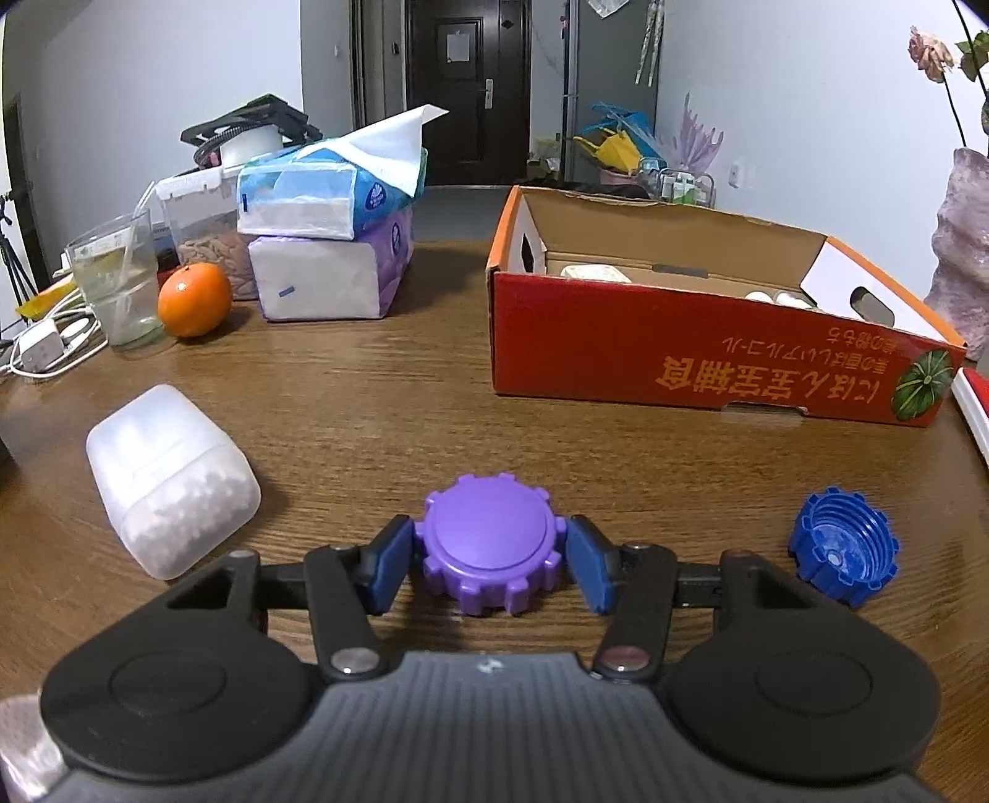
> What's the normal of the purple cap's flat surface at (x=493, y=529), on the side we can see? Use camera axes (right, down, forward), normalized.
(-0.01, -0.76, -0.65)
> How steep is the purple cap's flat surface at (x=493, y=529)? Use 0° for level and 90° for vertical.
3 deg
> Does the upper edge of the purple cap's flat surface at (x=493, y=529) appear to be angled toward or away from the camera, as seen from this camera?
Away
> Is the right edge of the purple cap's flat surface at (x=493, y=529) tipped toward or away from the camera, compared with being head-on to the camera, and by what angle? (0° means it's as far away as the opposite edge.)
Toward by 1 deg
